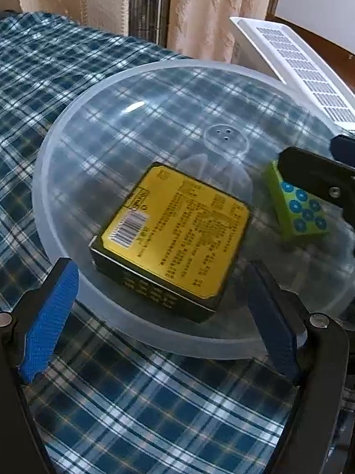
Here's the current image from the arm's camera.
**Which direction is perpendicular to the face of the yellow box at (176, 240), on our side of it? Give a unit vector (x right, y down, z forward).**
[0.14, -0.42, -0.90]

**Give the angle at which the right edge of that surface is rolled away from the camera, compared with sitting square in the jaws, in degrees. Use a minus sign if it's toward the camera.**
4

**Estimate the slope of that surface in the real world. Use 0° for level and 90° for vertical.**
2 degrees

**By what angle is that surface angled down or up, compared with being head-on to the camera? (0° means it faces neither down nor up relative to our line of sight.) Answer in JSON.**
{"direction": "up", "degrees": 24}

